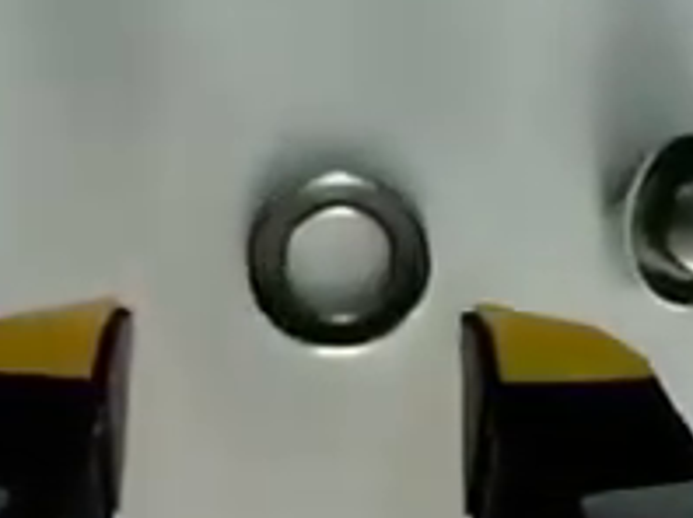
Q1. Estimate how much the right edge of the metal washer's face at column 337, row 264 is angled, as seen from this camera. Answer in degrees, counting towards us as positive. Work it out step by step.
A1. Normal (right, down, forward): [0.08, 0.06, -1.00]
Result: -4

